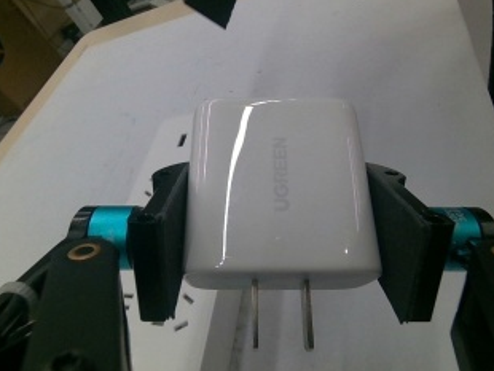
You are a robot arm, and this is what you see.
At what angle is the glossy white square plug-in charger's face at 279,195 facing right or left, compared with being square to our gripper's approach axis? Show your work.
Normal (right, down, forward): [-0.05, -0.38, -0.92]
Fingers: [-0.01, -0.32, 0.95]
Result: 5 deg left

